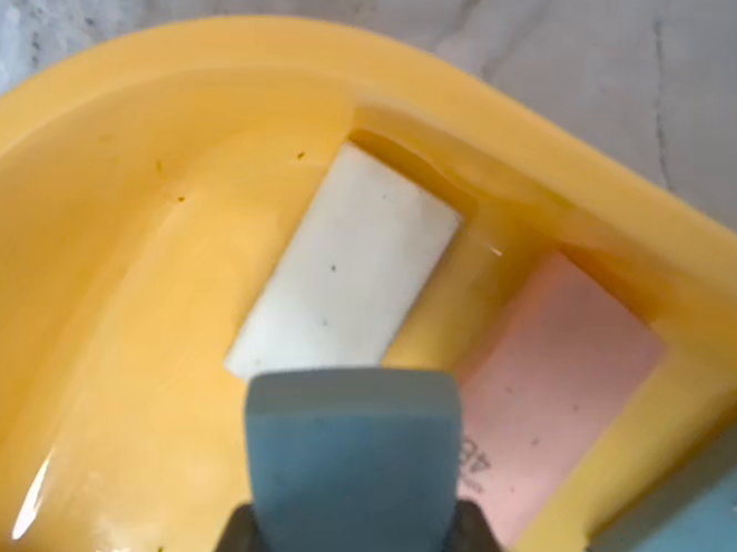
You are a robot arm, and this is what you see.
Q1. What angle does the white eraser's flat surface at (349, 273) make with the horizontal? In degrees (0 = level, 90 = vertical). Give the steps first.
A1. Normal (right, down, forward): (-0.02, 0.22, -0.98)
Up: (-0.03, 0.20, -0.98)
Result: 1 degree

